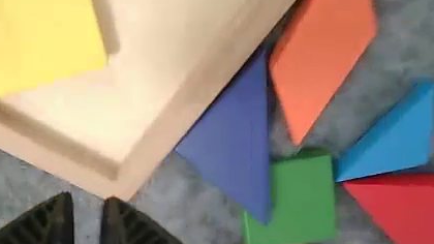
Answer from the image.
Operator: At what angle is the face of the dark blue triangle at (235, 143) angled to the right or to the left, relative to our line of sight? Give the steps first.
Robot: Normal (right, down, forward): x=0.04, y=0.28, z=-0.96
Result: Right by 4°.
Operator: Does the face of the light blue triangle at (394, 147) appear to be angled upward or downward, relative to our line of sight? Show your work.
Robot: Normal (right, down, forward): x=0.18, y=0.48, z=-0.86
Result: Down.
